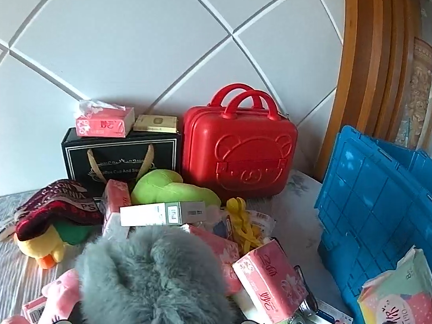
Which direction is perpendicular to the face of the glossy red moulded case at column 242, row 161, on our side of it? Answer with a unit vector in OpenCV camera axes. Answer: [0.41, 0.42, -0.81]
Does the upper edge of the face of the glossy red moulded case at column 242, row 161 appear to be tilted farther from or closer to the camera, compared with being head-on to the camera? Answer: Closer to the camera
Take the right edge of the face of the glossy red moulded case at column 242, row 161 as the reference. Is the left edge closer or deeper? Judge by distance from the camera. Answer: Closer
